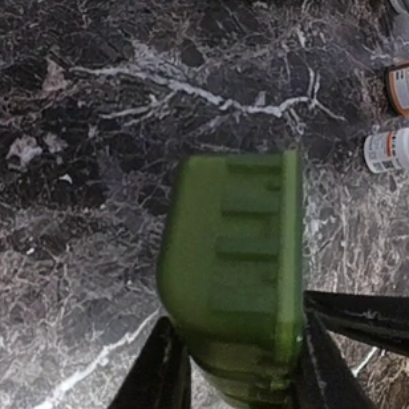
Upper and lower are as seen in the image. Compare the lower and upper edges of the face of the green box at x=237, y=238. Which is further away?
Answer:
upper
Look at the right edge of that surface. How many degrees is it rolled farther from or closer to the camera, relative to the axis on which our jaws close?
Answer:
closer by 8°
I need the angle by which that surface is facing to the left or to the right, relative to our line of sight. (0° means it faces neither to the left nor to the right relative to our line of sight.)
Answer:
left by 9°
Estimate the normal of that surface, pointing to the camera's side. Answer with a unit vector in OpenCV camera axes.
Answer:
[-0.20, -0.51, -0.84]
